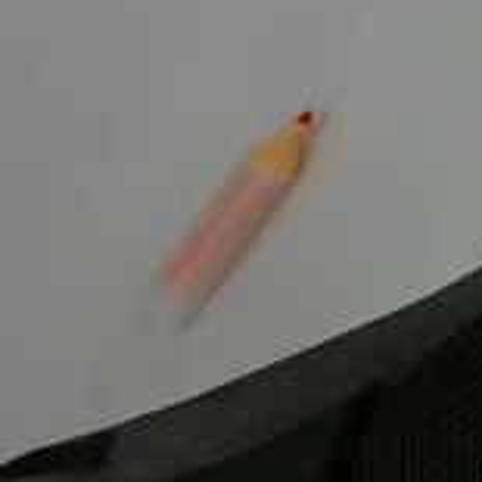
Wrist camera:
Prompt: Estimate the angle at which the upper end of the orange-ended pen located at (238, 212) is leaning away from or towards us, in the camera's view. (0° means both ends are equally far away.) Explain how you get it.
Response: Ends: upper (312, 113); lower (159, 318)
Axis, lower to upper (right, down, forward): x=0.51, y=-0.81, z=-0.30
Result: 16 degrees towards

